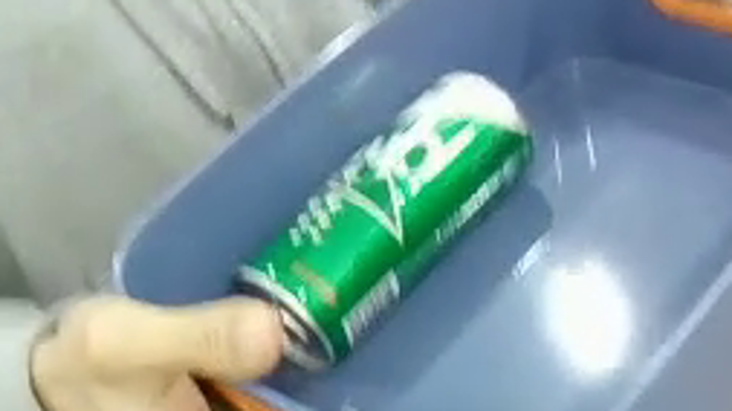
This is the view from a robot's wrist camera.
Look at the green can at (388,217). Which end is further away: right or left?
The right end.

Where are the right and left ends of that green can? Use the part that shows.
(512,98) and (267,339)

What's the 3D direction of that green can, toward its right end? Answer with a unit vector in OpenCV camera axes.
[0.66, -0.66, 0.36]

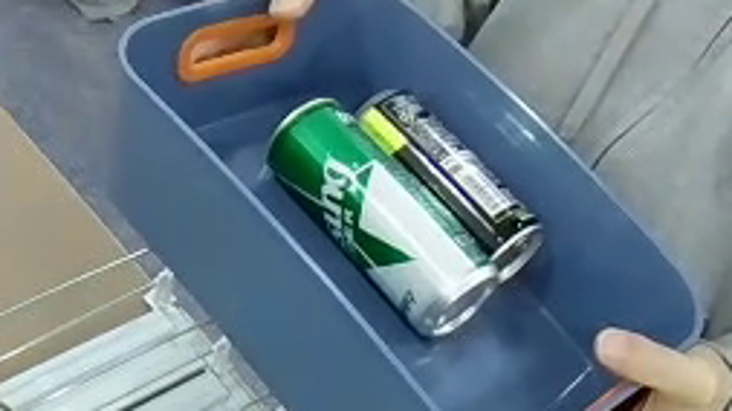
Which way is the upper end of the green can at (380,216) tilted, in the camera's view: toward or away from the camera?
Away.

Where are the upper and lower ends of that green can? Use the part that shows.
(286,118) and (470,317)

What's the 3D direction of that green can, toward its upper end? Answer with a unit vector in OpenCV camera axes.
[-0.64, -0.70, 0.31]

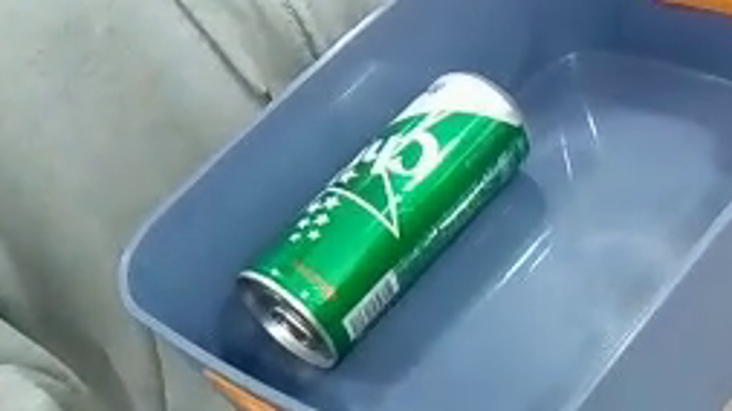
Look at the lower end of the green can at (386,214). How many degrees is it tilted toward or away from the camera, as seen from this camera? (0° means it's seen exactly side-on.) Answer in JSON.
{"direction": "toward", "degrees": 22}

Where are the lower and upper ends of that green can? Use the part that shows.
(271,336) and (505,94)

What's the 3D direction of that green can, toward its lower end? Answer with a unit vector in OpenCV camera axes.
[-0.65, 0.67, -0.36]

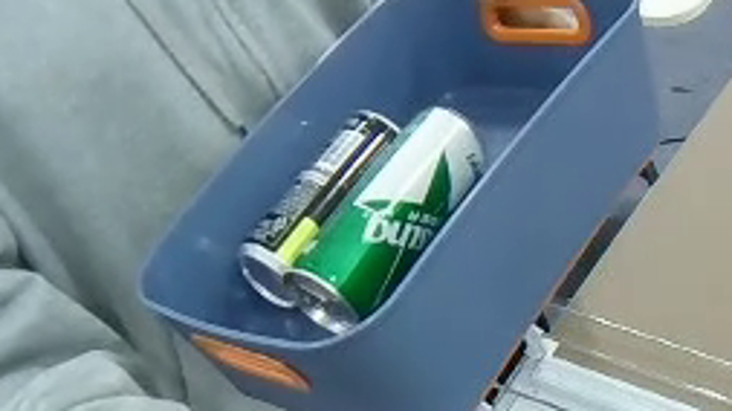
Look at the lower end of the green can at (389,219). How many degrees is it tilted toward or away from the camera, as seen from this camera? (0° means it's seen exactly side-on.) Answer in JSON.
{"direction": "toward", "degrees": 26}

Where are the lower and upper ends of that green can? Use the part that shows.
(314,320) and (468,122)

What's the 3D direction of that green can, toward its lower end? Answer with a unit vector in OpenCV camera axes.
[-0.57, 0.70, -0.43]

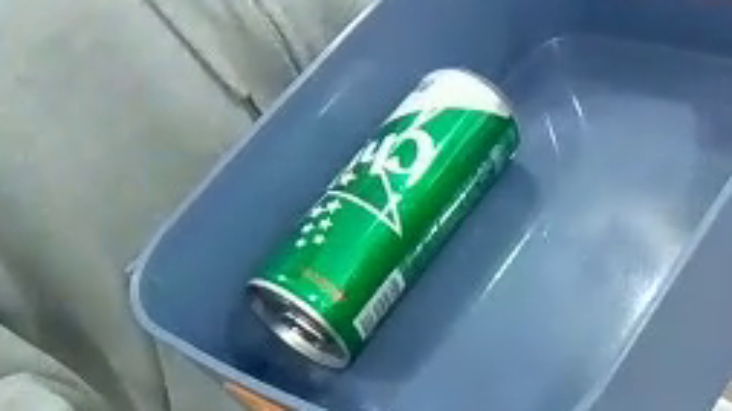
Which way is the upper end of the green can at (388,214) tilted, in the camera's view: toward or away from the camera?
Away.

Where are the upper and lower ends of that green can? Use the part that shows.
(494,87) and (285,343)

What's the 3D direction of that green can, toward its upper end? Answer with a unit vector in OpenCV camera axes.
[0.58, -0.70, 0.41]

